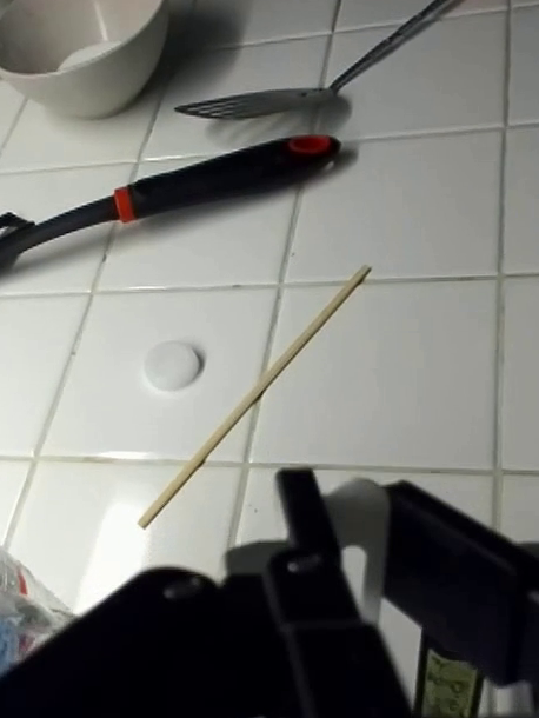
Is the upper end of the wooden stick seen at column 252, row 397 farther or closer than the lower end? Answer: farther
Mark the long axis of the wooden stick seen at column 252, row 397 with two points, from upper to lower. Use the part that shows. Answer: column 367, row 265 and column 139, row 526
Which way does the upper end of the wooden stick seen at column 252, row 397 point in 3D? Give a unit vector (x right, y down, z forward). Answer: [0.61, -0.69, 0.38]
